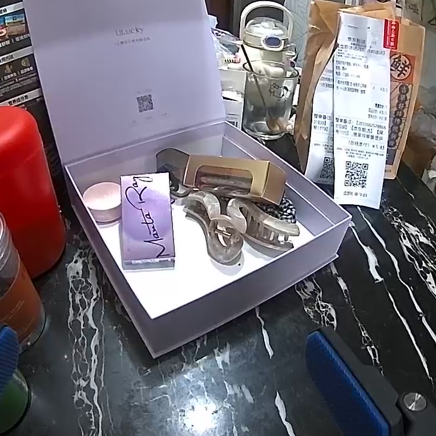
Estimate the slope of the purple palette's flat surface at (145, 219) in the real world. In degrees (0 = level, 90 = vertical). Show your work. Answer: Normal (right, down, forward): [0.15, -0.31, -0.94]
Up: [0.09, -0.73, -0.67]
Result: 29°
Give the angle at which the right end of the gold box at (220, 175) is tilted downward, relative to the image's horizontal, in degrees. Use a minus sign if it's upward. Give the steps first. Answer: Ends: right (285, 189); left (154, 162)
Result: 12
